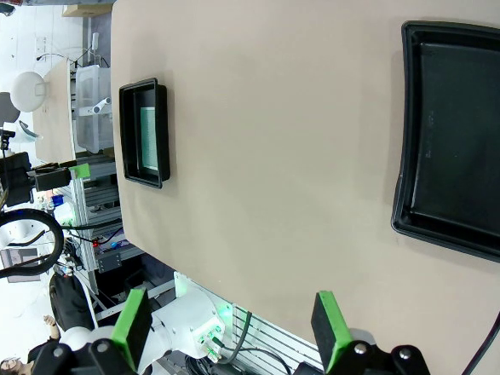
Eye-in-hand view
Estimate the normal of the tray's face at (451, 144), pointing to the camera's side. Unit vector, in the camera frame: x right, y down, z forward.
(-0.64, 0.17, -0.75)
